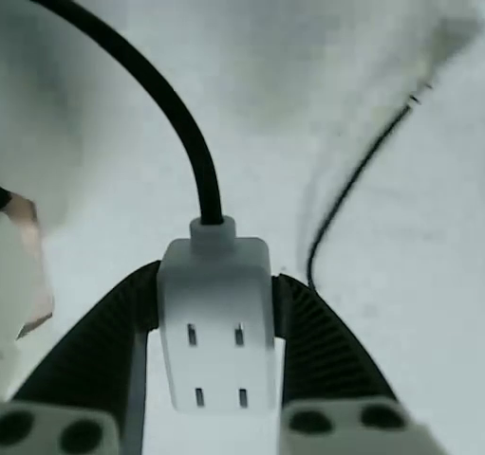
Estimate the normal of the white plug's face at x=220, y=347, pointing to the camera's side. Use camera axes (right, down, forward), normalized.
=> [-0.02, 0.28, -0.96]
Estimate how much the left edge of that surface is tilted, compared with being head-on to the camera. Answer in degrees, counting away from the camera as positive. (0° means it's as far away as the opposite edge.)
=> 5
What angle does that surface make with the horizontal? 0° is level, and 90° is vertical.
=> 12 degrees.
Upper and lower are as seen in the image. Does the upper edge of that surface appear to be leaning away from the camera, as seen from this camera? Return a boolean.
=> False
